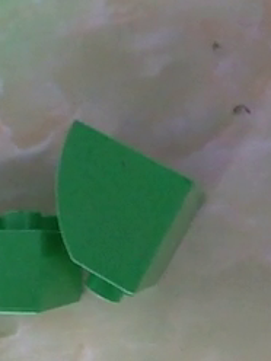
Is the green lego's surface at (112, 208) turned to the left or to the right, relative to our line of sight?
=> left
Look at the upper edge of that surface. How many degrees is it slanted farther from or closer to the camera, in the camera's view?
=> 4° farther
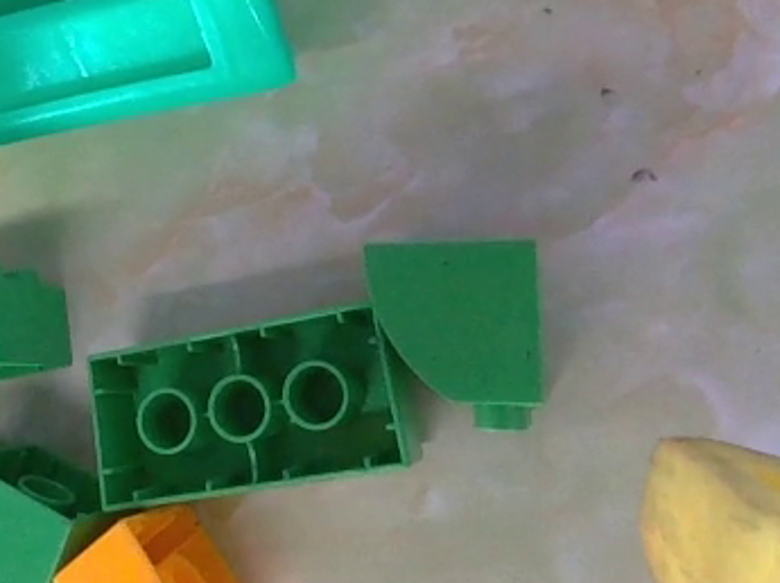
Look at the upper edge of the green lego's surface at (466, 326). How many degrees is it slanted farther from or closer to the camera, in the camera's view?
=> 3° farther
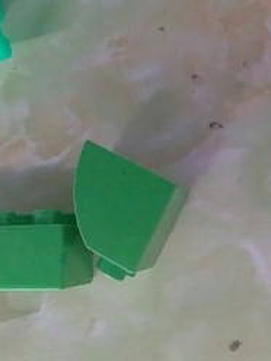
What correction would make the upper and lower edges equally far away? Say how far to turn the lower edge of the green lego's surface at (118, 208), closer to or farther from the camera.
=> turn it 3° farther from the camera
